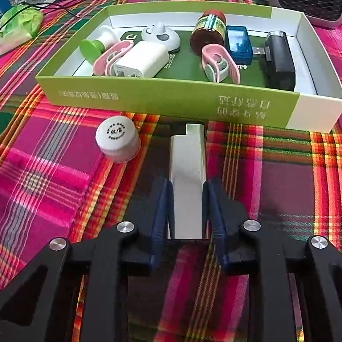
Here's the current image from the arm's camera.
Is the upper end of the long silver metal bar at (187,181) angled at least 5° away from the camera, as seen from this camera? yes
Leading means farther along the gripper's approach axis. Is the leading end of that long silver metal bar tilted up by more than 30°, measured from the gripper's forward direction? yes
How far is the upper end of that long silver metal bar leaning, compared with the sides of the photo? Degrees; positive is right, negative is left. -1
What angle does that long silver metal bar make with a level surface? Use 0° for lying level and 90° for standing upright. 3°
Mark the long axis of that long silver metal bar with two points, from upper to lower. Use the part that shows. (186,123) and (187,239)
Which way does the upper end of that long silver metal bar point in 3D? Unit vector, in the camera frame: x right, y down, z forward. [0.03, -0.91, 0.41]
